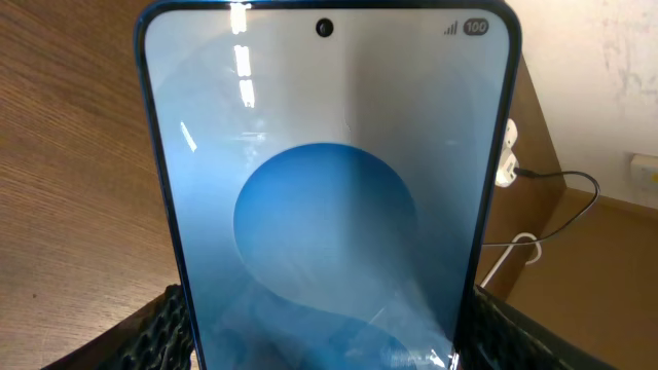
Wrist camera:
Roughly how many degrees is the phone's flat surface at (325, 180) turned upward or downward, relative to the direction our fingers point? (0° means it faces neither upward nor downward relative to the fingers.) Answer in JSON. {"direction": "up", "degrees": 5}
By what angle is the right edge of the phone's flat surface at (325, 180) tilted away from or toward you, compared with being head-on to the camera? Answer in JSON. {"direction": "toward", "degrees": 2}
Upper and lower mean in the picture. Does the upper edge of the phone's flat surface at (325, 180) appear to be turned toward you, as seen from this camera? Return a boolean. True
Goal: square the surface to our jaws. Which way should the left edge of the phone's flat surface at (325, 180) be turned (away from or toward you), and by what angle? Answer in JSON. {"turn": "toward", "degrees": 1}
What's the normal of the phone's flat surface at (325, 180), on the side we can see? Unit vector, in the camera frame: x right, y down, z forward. x=-0.02, y=0.36, z=-0.93
